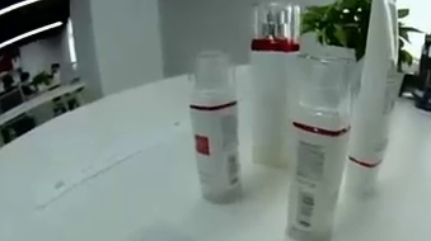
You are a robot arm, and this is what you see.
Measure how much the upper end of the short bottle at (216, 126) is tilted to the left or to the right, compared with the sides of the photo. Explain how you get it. Ends: upper (214, 50); lower (220, 202)
Result: left by 2°
